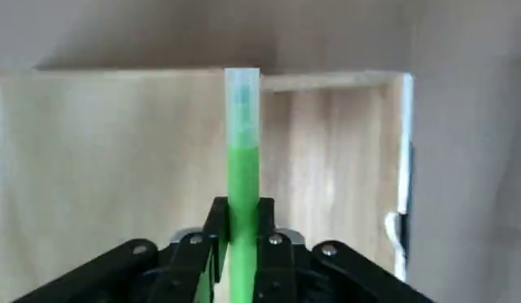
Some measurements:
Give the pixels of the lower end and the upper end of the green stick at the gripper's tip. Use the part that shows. <243, 302> and <242, 68>
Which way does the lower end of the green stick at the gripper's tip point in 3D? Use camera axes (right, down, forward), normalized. (0.00, 0.99, 0.13)
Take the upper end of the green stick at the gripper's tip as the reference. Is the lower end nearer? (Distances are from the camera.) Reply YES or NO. NO
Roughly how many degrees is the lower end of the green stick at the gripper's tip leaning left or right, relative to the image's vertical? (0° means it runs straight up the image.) 0°.
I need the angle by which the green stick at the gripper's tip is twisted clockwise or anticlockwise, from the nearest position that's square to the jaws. 0°.
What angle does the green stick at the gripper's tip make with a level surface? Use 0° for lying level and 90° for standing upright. 9°.
